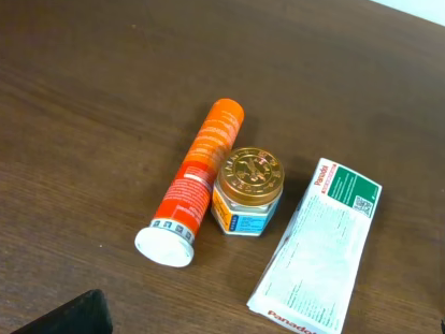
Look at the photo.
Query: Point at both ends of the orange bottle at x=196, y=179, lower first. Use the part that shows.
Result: x=158, y=262 and x=232, y=100
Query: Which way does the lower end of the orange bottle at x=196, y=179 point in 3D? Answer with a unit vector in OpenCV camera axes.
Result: (-0.28, 0.69, -0.66)
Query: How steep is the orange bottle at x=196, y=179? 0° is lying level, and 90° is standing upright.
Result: 2 deg
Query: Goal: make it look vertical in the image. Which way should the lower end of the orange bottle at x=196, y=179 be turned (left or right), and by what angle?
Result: Turn it 24 deg right
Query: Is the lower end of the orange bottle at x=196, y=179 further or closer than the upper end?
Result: Closer
